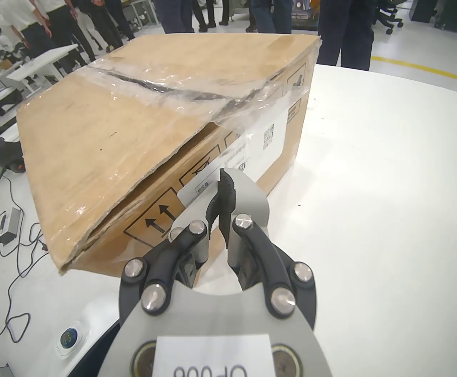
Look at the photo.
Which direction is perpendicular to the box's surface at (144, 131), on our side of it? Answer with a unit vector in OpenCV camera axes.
[-0.16, -0.52, -0.84]

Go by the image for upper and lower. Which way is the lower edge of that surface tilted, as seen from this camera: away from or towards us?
Towards

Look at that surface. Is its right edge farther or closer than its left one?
Closer

